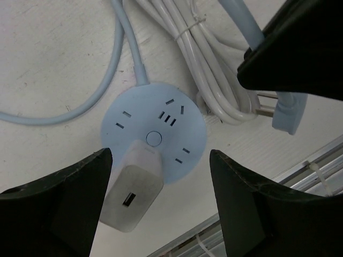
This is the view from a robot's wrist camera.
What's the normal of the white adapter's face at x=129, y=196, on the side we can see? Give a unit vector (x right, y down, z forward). x=0.11, y=0.25, z=-0.96
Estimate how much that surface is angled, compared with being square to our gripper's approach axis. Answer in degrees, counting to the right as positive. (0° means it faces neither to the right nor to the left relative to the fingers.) 7
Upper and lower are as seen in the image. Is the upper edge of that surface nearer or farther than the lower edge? Nearer
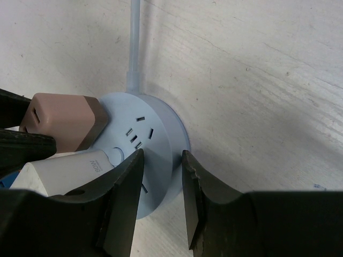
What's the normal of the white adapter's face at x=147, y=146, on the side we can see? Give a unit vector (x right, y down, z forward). x=-0.46, y=0.02, z=-0.89
